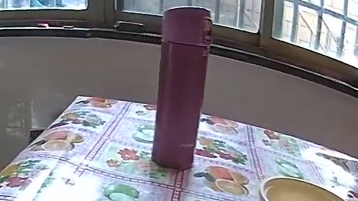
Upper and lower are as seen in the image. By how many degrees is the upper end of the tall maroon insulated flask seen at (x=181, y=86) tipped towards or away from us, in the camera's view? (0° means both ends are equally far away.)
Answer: Towards by 11 degrees
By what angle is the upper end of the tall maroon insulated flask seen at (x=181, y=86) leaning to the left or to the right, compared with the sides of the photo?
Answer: Right by 6 degrees
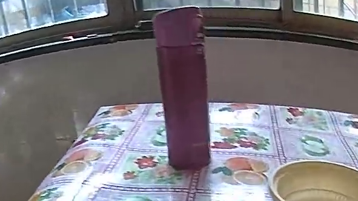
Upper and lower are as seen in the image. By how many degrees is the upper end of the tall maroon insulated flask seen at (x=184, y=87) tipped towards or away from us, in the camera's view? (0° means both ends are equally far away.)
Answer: Towards by 16 degrees
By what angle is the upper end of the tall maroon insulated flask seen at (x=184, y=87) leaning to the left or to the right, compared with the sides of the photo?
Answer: Left by 5 degrees
